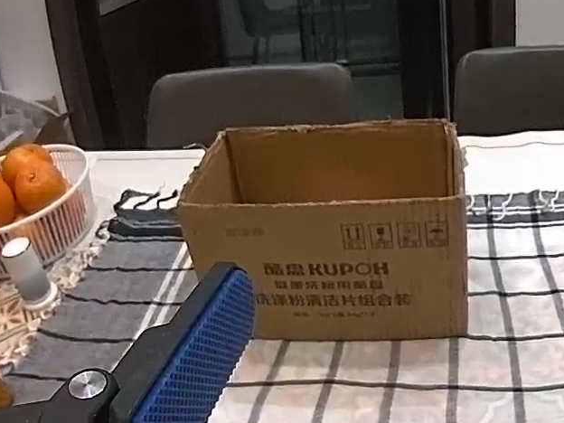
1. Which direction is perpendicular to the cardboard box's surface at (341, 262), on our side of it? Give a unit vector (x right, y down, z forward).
x=-0.21, y=0.56, z=-0.80
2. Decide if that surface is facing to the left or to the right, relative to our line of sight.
to the left
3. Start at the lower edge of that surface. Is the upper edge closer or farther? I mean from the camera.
closer
